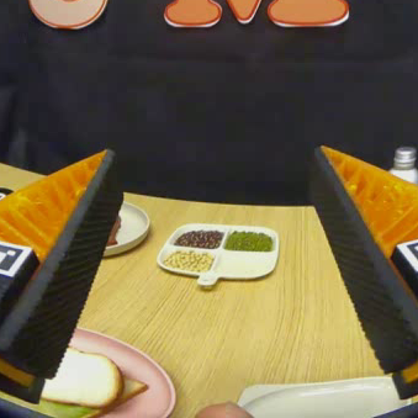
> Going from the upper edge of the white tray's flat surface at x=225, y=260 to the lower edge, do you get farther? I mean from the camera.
No.
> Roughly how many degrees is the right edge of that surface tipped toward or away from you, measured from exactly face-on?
Toward by 2 degrees.
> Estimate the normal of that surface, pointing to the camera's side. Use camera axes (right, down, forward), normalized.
x=-0.03, y=-0.85, z=-0.53
